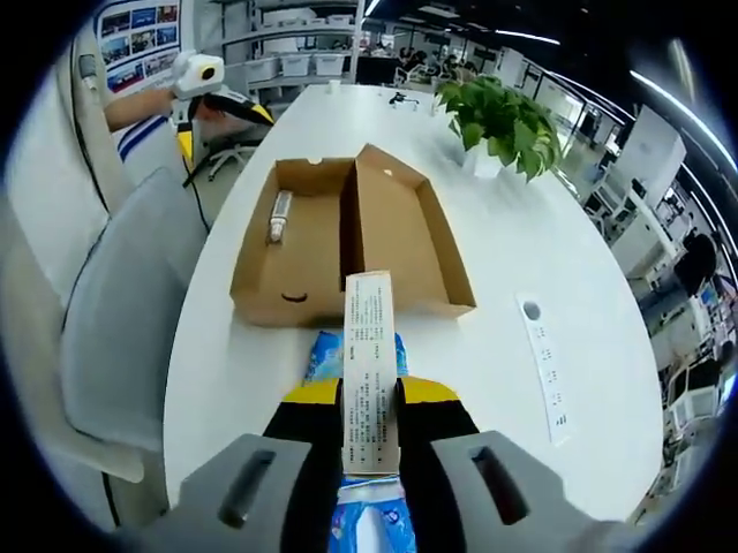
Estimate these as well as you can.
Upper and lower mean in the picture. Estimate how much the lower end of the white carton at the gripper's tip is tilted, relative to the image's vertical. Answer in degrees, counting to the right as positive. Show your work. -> Ends: lower 370,475; upper 368,271
Result: 1
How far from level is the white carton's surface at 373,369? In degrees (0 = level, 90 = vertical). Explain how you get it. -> Normal (right, down, forward): (-0.08, -0.59, -0.81)
Up: (0.10, -0.57, -0.82)
Result: 10°
